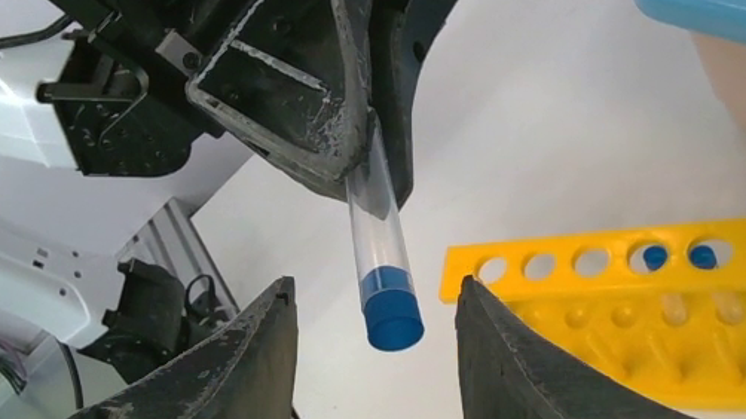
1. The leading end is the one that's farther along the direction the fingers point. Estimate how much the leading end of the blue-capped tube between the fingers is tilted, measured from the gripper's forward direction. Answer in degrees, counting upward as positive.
-6
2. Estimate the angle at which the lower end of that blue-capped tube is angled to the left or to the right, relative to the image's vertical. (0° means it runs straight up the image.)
to the right by 8 deg
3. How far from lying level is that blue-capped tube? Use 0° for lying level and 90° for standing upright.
3 deg
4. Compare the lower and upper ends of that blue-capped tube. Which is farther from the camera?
the upper end
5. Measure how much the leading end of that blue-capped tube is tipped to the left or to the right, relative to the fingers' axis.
to the left by 6 deg
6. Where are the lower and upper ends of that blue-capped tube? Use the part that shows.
x=395, y=351 and x=362, y=124
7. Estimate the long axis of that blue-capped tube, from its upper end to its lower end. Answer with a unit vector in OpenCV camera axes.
x=0.10, y=0.69, z=-0.72
